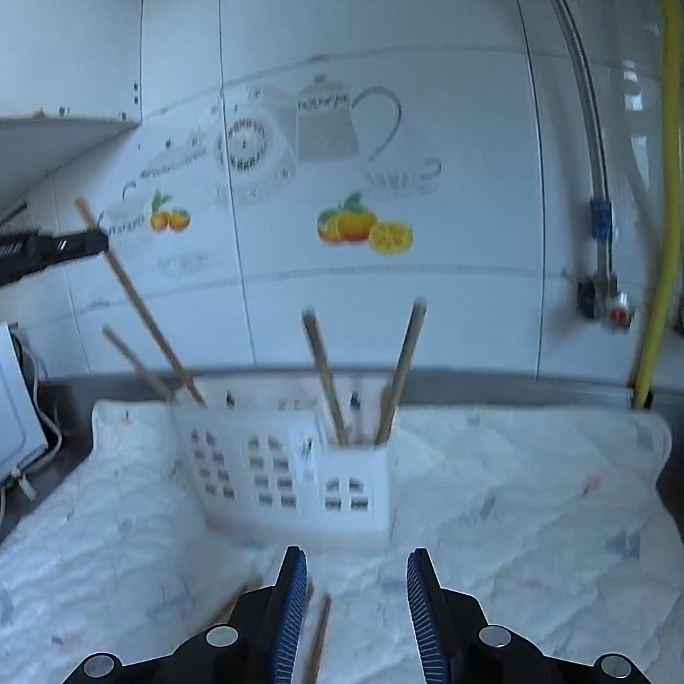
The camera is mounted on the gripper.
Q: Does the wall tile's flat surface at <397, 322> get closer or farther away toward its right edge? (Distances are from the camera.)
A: Closer.
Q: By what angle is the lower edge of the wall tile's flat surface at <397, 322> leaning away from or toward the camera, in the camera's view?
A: 14 deg away from the camera.
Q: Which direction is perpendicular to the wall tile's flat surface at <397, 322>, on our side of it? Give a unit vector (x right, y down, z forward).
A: x=-0.28, y=0.28, z=-0.92
